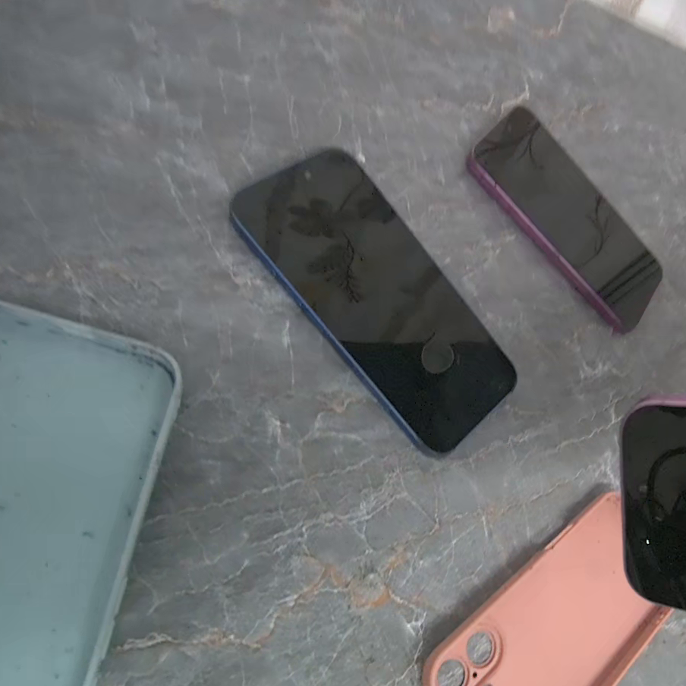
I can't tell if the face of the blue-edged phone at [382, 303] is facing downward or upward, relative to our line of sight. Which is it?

Up.

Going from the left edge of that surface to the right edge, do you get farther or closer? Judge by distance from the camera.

Farther.

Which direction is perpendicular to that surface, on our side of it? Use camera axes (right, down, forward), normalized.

[0.21, -0.39, -0.90]

